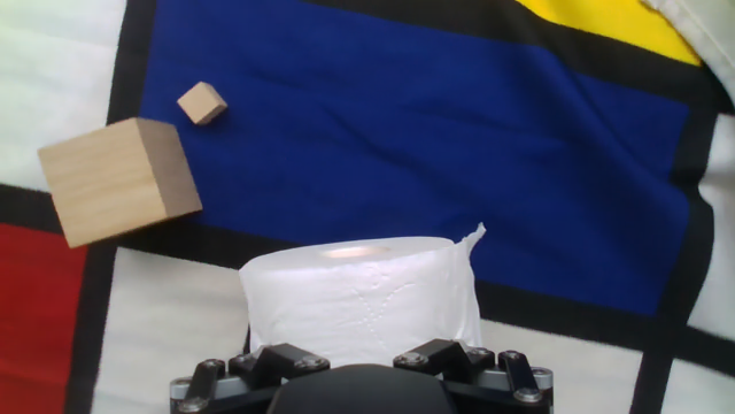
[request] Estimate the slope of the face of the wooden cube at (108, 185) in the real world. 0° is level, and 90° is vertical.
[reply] 1°.
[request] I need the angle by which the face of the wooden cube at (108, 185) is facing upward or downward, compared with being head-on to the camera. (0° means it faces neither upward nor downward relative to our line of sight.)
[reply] 2° downward.
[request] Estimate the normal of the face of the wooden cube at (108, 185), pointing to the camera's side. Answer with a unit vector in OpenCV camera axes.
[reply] (-0.02, 0.08, -1.00)
